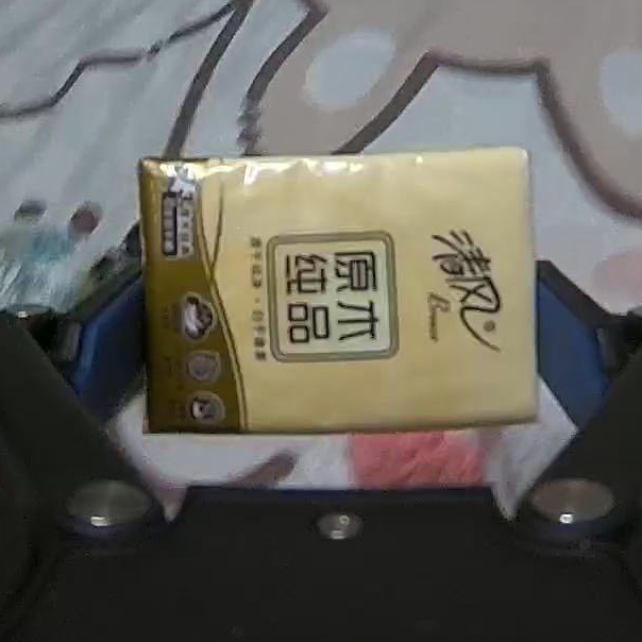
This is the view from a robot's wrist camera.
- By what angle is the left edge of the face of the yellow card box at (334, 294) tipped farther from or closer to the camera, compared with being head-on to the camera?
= farther from the camera by 5°
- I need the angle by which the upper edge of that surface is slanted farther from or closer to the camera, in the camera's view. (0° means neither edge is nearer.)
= closer to the camera by 1°
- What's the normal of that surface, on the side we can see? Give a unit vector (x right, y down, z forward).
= (-0.10, 0.06, -0.99)
